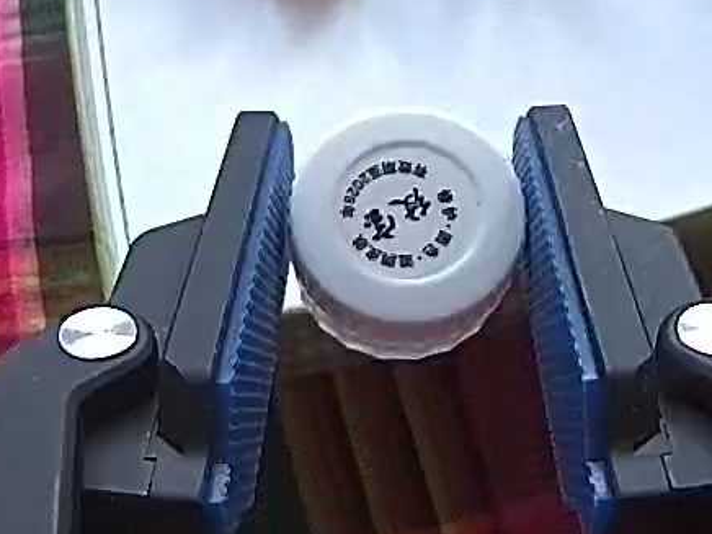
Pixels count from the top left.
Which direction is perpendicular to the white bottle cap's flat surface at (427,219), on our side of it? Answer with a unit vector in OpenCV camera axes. x=-0.03, y=-0.24, z=-0.97
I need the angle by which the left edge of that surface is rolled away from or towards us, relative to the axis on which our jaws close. 0 degrees
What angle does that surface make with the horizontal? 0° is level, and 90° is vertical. 8 degrees
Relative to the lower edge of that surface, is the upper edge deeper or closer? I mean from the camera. deeper
